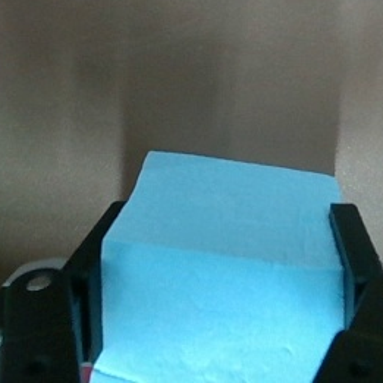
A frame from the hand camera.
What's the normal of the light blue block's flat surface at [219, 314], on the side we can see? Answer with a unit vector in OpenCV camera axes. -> x=-0.10, y=0.40, z=-0.91
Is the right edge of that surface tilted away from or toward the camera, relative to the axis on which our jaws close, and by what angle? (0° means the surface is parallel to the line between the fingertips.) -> away by 2 deg
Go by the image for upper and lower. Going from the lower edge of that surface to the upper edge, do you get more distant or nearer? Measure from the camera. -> nearer
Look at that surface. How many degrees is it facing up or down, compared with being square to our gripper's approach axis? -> down by 4 deg
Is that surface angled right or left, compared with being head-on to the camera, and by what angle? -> left by 3 deg
